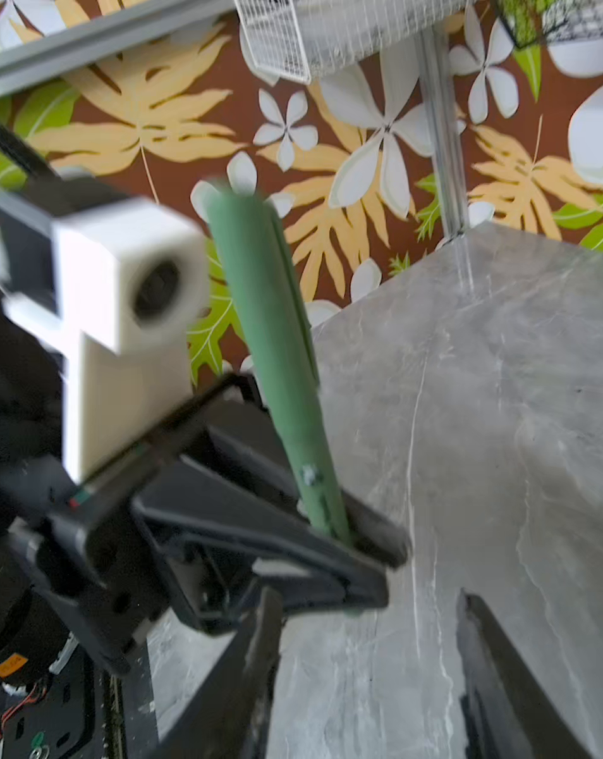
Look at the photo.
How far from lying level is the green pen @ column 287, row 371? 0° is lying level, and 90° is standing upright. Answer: 78°
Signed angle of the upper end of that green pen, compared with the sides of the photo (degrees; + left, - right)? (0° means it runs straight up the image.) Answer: 15
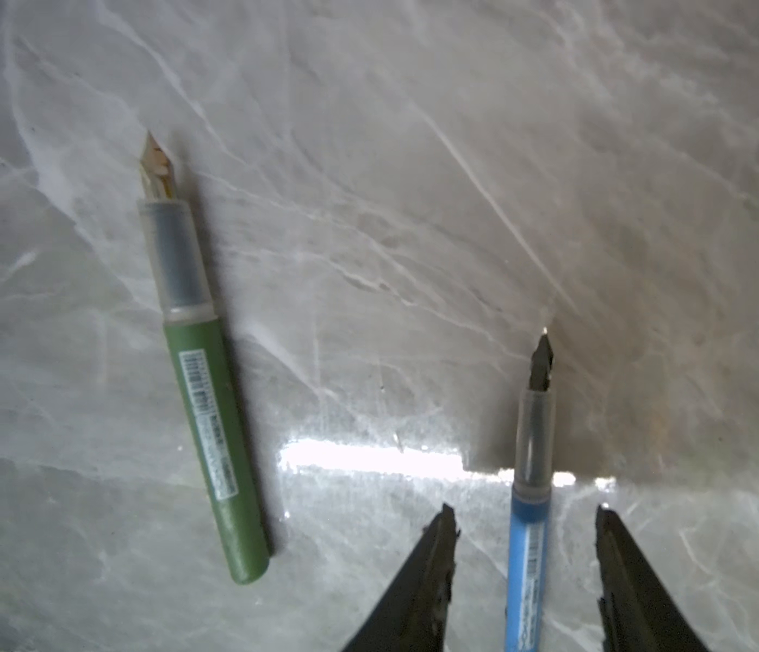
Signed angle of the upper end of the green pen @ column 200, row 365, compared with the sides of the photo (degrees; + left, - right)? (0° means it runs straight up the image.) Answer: 13
